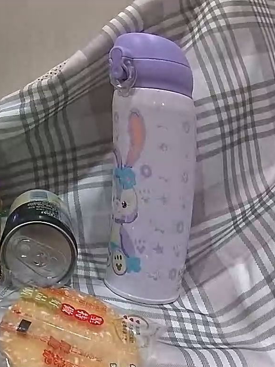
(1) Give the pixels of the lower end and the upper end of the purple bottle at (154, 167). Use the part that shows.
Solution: (139, 303) and (145, 32)
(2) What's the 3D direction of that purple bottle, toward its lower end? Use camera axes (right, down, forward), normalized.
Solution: [-0.09, 0.99, 0.10]
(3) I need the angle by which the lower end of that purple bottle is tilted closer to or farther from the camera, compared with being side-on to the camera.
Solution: 4° farther.
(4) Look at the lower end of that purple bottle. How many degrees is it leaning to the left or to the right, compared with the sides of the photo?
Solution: 1° left.
